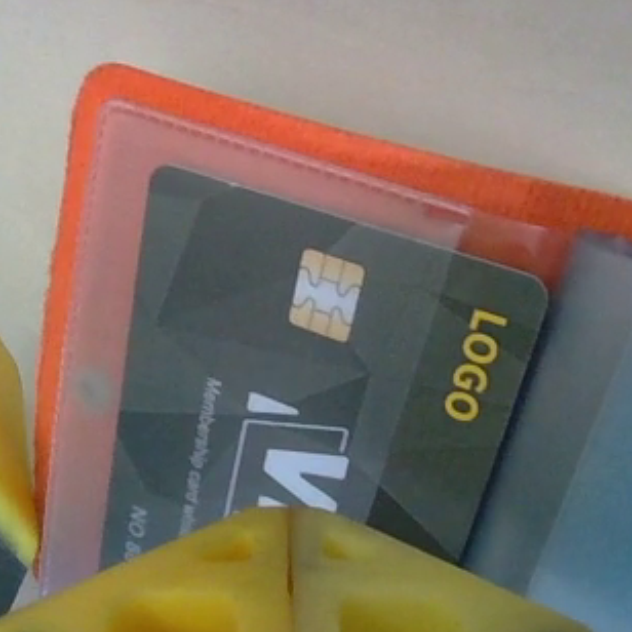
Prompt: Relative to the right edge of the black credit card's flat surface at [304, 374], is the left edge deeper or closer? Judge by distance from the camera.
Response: Deeper.

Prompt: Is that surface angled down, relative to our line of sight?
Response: Yes.

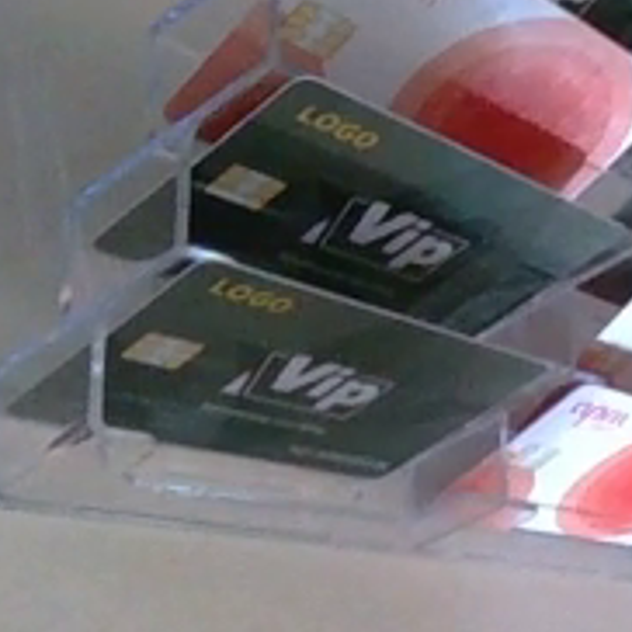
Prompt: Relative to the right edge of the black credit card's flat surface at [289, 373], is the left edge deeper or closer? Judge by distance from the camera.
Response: Closer.

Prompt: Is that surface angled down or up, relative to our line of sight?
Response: Down.

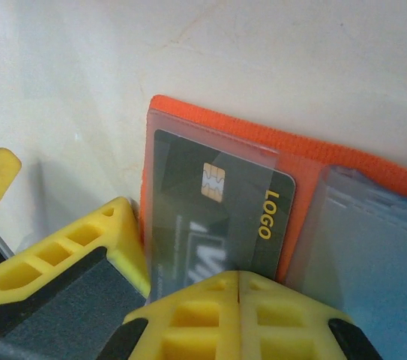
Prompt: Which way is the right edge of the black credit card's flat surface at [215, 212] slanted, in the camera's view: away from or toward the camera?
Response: Toward.

